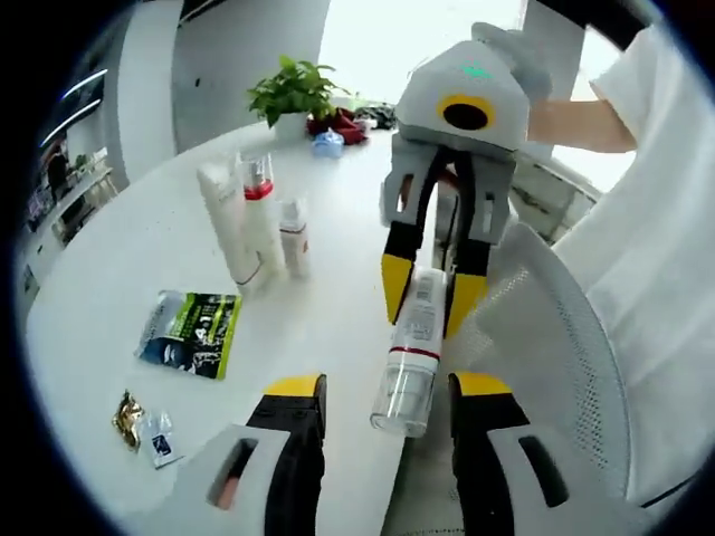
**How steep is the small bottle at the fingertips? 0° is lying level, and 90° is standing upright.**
4 degrees.

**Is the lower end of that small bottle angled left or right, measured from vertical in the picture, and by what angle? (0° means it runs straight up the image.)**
Left by 12 degrees.

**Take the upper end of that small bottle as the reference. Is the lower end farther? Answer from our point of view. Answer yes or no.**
No.

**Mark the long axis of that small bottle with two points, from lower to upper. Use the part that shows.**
(396, 434) and (431, 268)

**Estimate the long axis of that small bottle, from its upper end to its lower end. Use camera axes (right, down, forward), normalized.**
[-0.33, 0.58, -0.74]

